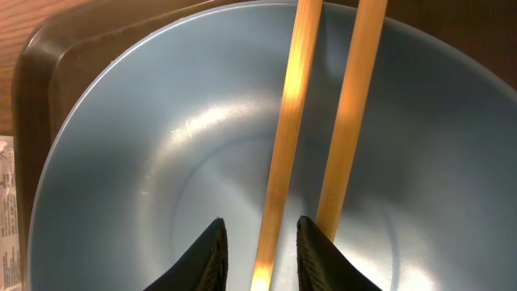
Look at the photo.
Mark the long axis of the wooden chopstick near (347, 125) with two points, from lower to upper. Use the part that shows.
(323, 238) and (373, 0)
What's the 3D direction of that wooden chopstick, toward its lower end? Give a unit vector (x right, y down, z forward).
x=-0.12, y=0.95, z=0.27
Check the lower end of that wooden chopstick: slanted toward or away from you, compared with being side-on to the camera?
Away from me
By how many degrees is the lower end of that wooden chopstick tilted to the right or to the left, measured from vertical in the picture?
12° to the left
